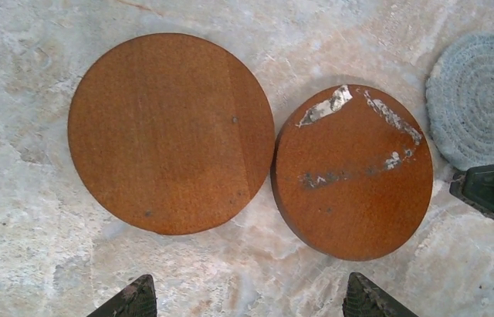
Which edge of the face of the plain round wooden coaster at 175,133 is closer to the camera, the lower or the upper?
Lower
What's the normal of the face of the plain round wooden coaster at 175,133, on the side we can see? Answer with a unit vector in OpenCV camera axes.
x=0.23, y=-0.14, z=-0.96
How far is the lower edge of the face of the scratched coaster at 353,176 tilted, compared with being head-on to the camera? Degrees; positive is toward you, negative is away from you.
5
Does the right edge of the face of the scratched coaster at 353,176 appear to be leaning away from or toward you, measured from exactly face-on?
Away
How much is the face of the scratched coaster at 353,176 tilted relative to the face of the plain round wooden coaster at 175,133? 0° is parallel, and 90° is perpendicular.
0°
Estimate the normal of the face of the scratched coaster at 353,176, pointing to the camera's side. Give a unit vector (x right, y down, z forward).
x=0.23, y=-0.14, z=-0.96
